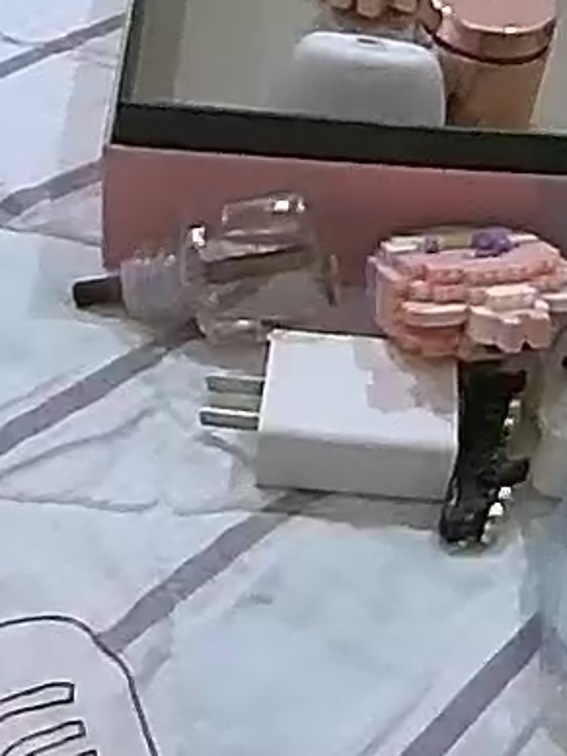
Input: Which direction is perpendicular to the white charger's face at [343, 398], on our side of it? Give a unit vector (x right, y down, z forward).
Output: (0.05, -0.65, -0.76)
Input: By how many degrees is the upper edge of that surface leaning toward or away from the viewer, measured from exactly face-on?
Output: away by 40 degrees
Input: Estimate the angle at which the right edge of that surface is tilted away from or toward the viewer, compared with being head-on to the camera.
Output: away by 6 degrees
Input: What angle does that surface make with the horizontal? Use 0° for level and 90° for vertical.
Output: 4 degrees
